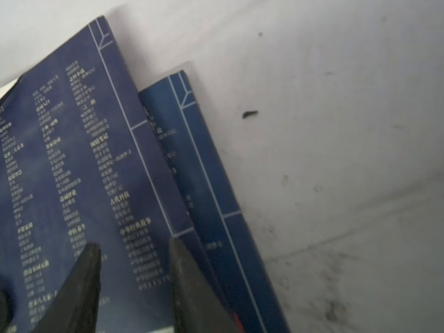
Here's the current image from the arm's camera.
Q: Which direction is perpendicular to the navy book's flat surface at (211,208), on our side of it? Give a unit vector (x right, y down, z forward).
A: x=-0.07, y=-0.02, z=-1.00
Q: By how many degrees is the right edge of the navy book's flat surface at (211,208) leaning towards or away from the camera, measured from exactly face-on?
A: towards by 7 deg
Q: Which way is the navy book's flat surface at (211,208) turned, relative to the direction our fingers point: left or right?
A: left
